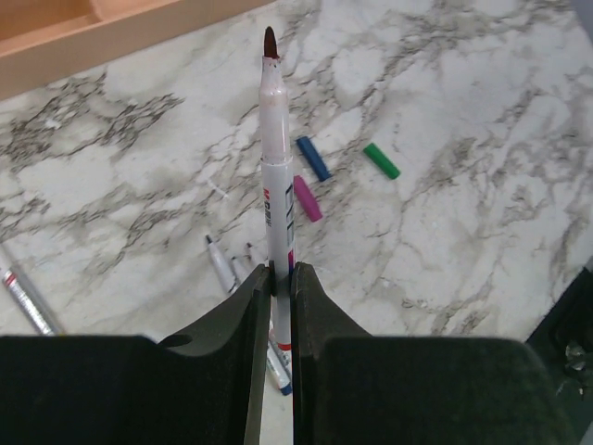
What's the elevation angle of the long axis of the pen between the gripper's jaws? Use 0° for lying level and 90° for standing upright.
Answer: 39 degrees
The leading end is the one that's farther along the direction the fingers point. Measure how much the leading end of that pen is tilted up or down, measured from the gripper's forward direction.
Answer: 74 degrees up
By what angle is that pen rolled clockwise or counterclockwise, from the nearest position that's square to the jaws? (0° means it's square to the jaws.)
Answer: 0 degrees
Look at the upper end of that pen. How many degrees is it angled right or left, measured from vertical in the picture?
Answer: 2 degrees left
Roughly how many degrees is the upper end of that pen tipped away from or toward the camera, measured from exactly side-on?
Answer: 35 degrees toward the camera
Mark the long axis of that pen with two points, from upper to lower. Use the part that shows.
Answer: (271,27) and (285,350)
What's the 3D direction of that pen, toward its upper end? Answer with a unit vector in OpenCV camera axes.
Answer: (-0.01, -0.83, -0.55)
